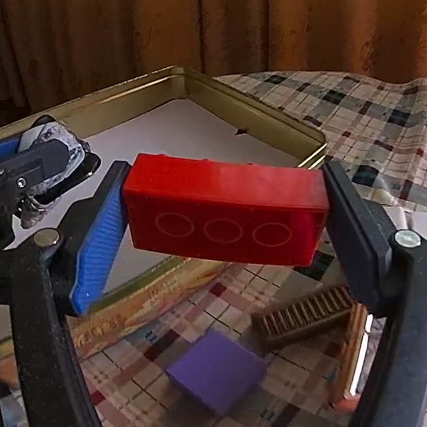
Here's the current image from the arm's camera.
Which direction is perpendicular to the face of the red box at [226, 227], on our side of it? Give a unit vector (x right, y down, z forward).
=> (-0.15, 0.66, -0.74)
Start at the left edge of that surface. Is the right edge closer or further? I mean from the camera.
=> closer
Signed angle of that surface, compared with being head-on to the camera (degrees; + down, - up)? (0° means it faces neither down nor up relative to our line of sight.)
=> 44
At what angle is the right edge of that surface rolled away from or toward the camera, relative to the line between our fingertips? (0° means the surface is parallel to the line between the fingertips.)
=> toward the camera by 7 degrees
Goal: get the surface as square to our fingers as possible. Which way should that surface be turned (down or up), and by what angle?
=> turn it up by 4 degrees
